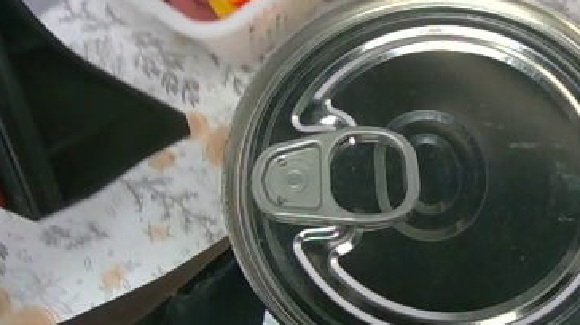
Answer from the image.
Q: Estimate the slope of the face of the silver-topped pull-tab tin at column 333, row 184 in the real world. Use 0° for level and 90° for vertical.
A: 23 degrees
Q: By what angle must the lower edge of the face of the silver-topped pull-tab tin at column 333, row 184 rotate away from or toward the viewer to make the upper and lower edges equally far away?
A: turn it 5 degrees away from the viewer
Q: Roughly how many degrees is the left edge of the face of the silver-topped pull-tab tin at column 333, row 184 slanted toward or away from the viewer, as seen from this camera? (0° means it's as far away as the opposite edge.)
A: 6 degrees toward the viewer
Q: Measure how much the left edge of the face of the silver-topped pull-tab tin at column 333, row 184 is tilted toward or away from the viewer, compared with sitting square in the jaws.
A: 17 degrees toward the viewer
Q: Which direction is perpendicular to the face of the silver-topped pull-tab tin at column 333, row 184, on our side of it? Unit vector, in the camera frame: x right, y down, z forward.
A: [0.04, -0.13, -0.99]
